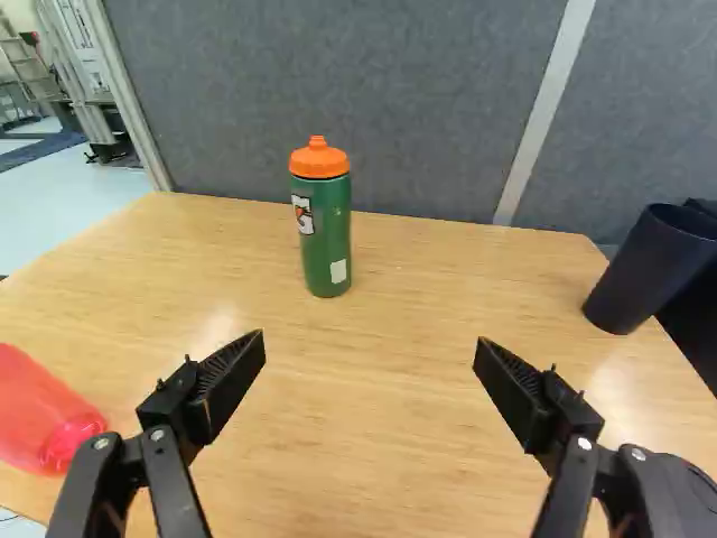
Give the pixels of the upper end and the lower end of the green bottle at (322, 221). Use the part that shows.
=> (316, 136) and (328, 296)
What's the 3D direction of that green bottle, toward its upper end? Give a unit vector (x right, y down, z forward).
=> (0.02, -0.81, -0.59)
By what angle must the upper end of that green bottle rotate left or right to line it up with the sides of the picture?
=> turn it right by 4°
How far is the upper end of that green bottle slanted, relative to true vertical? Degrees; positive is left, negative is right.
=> -1
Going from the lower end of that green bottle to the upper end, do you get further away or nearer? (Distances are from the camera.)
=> nearer
